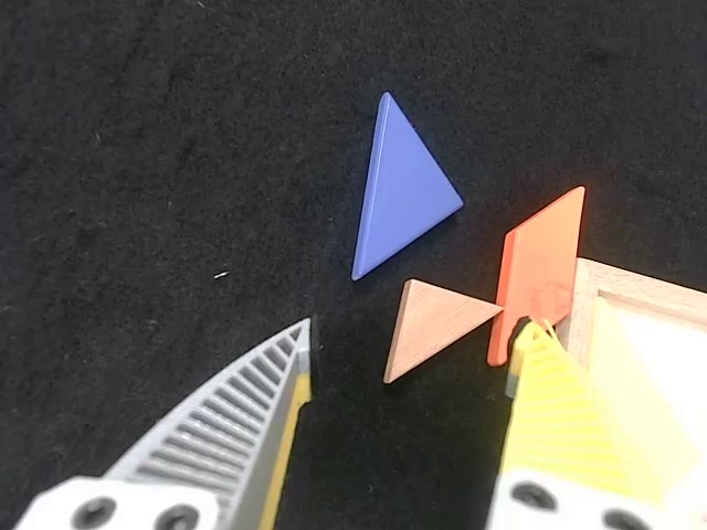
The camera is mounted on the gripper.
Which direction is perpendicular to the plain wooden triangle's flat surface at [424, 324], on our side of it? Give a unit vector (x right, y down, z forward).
[0.28, -0.13, -0.95]

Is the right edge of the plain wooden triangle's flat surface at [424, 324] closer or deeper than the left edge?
Deeper.

